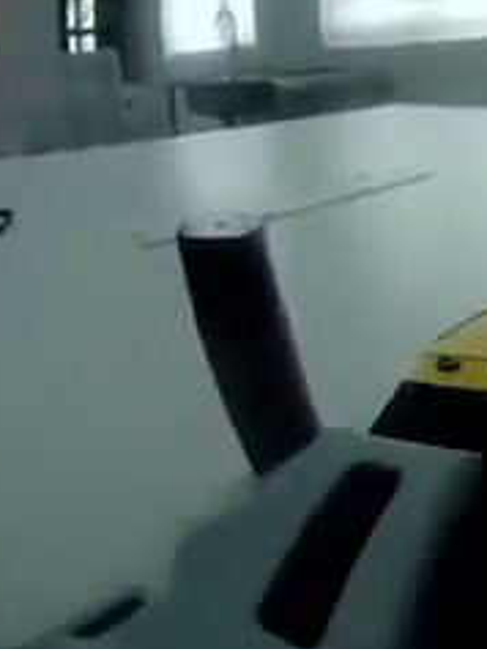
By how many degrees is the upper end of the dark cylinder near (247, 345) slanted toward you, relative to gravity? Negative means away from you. -1
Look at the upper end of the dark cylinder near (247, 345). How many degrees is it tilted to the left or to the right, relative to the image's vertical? 17° to the left
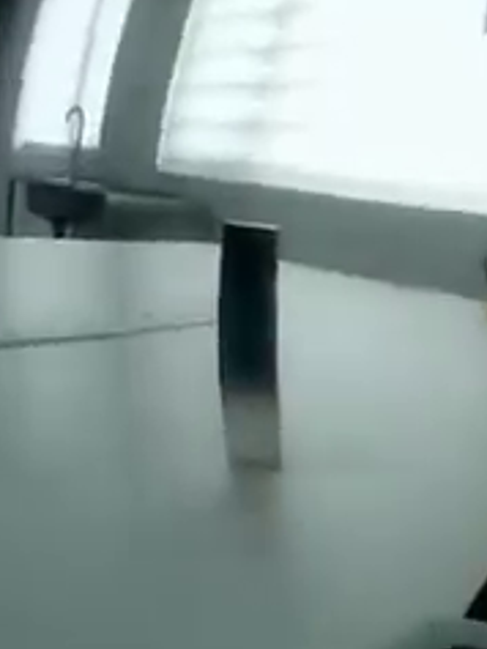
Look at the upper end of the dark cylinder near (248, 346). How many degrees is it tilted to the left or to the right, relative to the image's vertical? 0°
